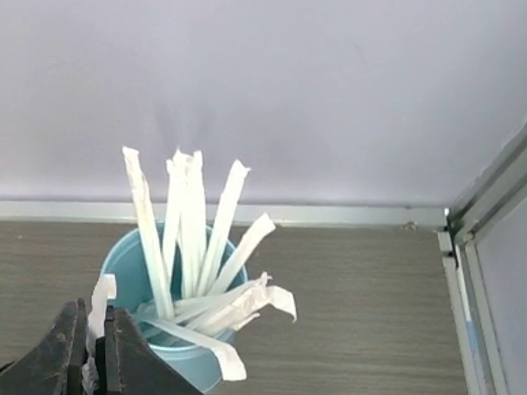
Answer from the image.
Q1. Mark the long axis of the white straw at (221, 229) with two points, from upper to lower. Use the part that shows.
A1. (240, 161) and (202, 295)

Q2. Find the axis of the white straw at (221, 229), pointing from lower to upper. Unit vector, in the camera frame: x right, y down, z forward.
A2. [0.26, -0.88, -0.39]

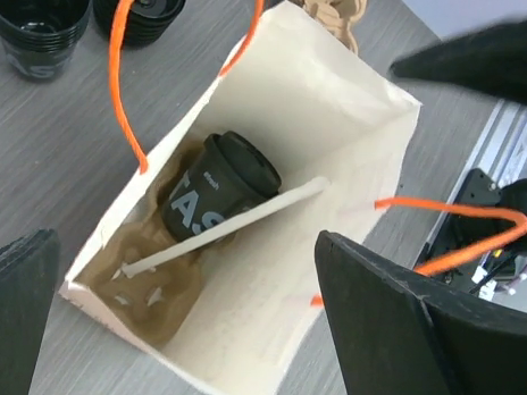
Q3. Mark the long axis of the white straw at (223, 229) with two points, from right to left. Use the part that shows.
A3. (329, 180) and (118, 277)

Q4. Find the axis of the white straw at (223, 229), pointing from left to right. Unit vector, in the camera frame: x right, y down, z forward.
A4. [0.83, -0.40, -0.38]

